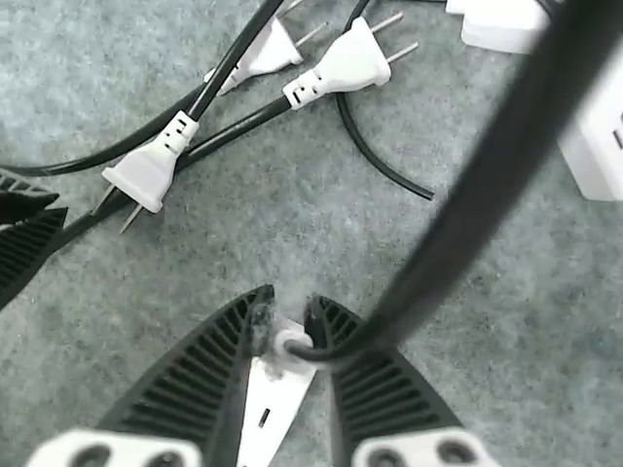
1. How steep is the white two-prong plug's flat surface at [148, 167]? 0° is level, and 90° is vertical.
19°.
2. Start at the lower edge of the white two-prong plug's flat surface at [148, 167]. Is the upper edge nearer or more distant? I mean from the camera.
More distant.
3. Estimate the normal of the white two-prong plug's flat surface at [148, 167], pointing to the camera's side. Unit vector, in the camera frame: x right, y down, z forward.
[0.23, -0.12, -0.97]
